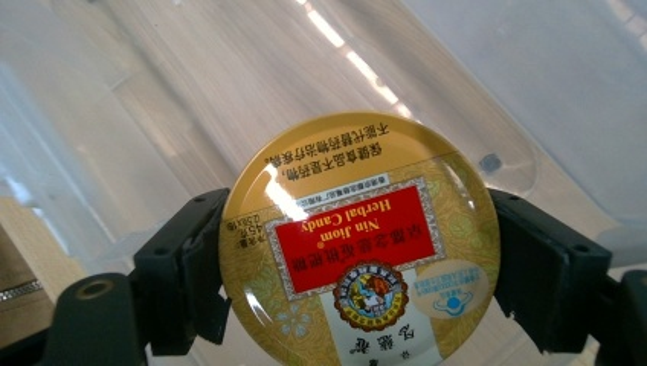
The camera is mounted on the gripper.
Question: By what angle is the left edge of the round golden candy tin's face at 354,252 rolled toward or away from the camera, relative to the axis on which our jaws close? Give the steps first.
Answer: Normal (right, down, forward): (-0.01, 0.02, -1.00)
Line between the fingertips: (1.00, 0.01, 0.01)
Result: 1 degree away from the camera

